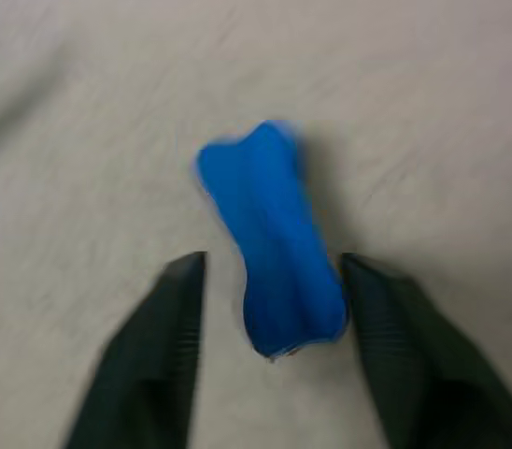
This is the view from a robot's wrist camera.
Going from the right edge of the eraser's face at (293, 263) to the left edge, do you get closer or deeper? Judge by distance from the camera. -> deeper
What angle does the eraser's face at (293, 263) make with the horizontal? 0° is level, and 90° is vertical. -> 12°
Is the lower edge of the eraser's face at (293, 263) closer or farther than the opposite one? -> closer
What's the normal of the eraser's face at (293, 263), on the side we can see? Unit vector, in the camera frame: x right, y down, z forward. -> [-0.29, -0.35, -0.89]
